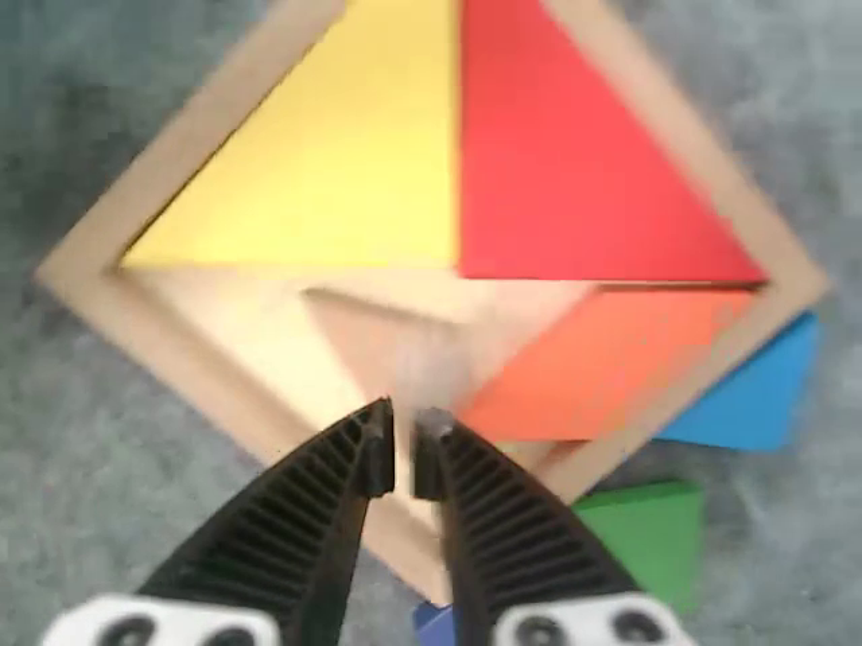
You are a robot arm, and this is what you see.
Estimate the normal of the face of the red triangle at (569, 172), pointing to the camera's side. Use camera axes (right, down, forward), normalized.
[0.06, 0.26, -0.96]
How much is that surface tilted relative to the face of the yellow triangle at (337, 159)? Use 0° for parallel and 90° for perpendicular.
1 degree
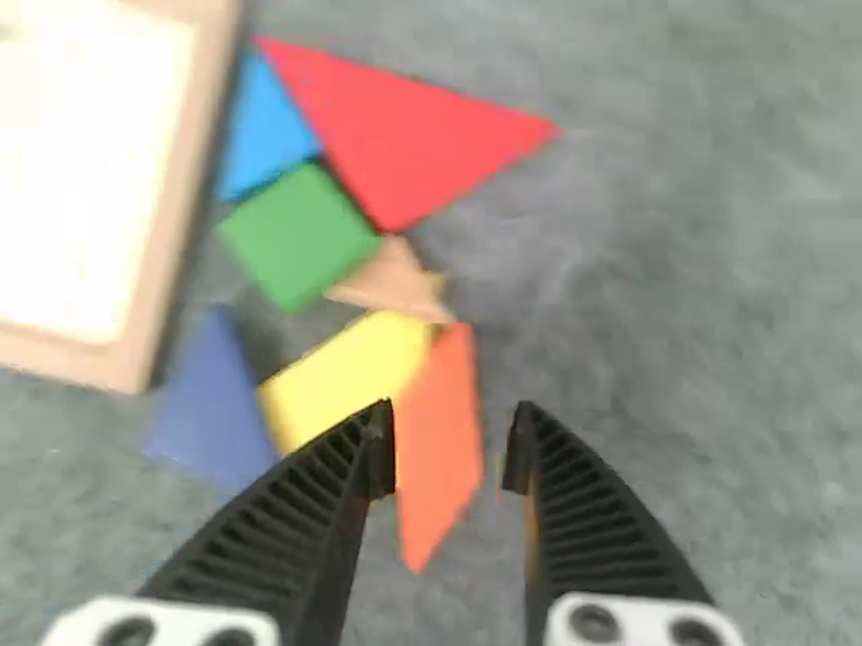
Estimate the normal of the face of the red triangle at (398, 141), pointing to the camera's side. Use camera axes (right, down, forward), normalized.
[0.15, 0.01, -0.99]
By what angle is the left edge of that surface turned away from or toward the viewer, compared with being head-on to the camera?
toward by 6 degrees
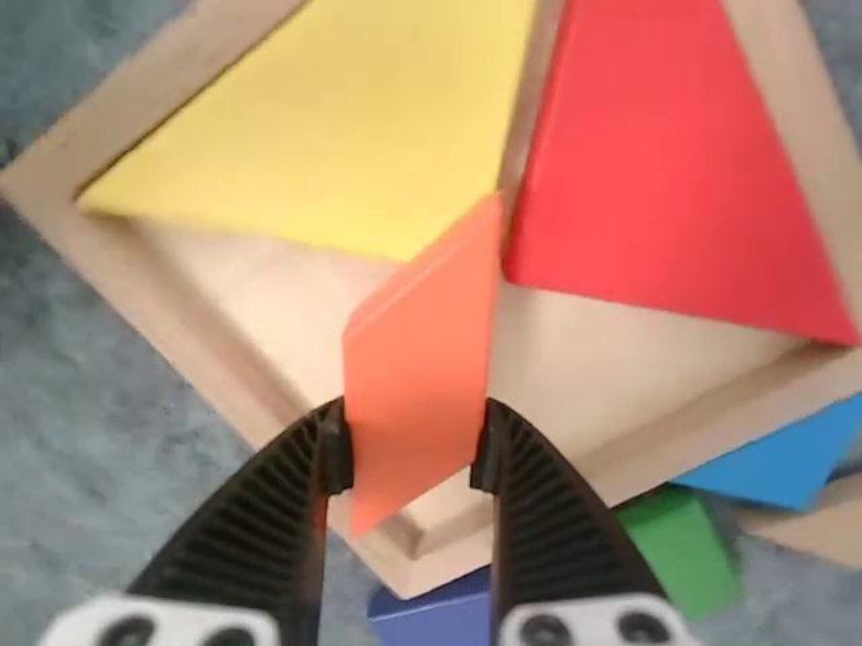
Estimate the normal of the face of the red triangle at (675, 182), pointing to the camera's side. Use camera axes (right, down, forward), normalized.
[-0.01, 0.44, -0.90]
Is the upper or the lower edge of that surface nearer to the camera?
upper
